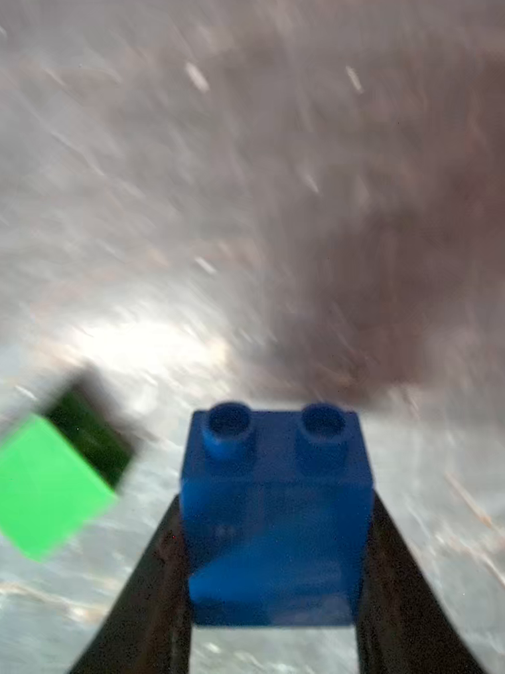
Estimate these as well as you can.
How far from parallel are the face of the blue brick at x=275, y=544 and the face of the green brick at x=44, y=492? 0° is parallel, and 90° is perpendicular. 7 degrees
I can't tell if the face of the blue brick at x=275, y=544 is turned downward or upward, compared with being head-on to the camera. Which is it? Down
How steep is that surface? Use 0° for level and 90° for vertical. 7 degrees
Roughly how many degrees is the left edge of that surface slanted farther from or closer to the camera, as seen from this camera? Farther by 1 degree
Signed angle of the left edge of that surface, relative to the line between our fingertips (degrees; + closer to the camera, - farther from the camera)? -2
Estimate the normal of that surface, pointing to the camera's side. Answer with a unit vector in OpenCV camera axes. (-0.05, 0.46, -0.88)
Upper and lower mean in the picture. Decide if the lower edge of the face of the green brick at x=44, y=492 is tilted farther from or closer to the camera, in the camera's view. Farther
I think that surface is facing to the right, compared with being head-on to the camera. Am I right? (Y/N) N
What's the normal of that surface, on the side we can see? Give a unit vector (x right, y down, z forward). (-0.13, 0.39, -0.91)
